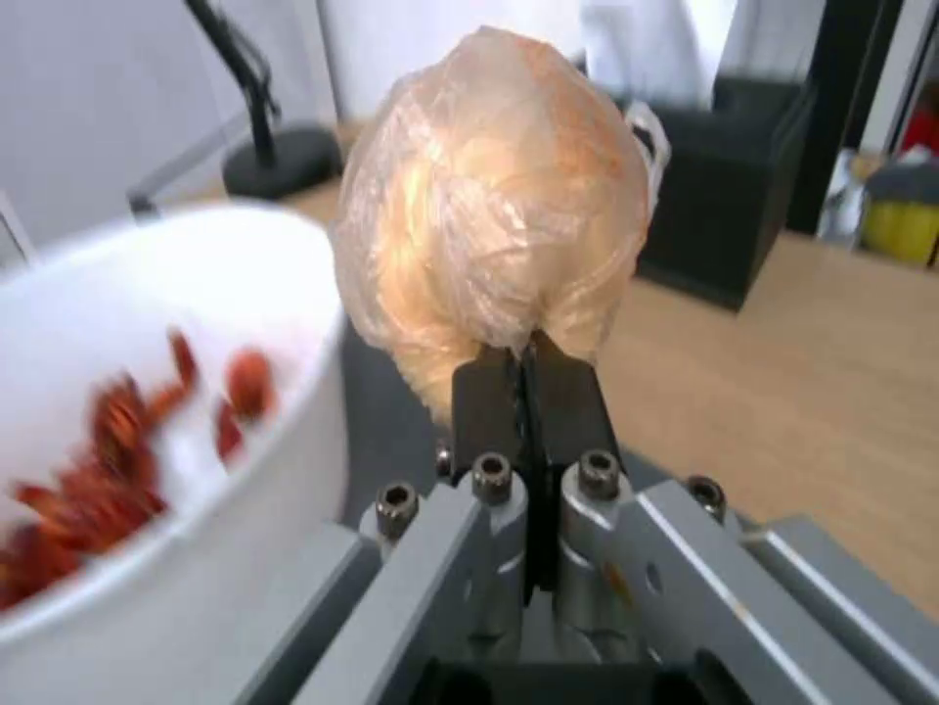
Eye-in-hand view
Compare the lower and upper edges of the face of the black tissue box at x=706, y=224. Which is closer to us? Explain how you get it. Normal (right, down, forward): (-0.64, 0.52, -0.57)
Result: The upper edge.
